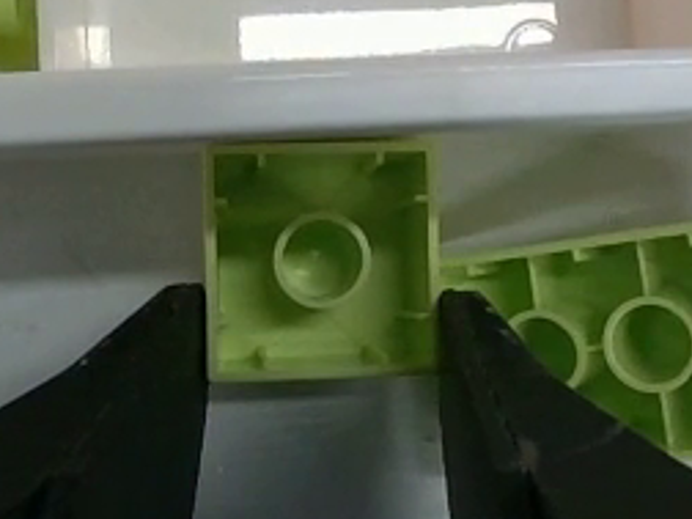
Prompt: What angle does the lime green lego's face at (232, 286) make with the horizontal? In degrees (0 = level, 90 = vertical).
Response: 3 degrees

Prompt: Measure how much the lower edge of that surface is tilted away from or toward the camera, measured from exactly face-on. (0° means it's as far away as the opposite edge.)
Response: 1 degree away

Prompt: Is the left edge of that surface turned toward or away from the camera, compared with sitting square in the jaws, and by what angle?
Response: 6 degrees toward

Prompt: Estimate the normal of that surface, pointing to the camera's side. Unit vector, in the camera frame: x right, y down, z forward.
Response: [0.06, -0.01, -1.00]

